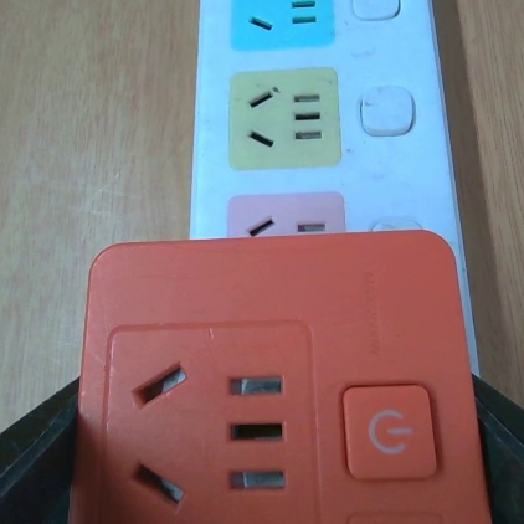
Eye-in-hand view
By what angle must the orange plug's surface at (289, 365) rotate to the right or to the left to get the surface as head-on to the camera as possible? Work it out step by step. Normal (right, down, forward): [-0.09, -0.23, -0.97]
Result: Turn it right by 2°.
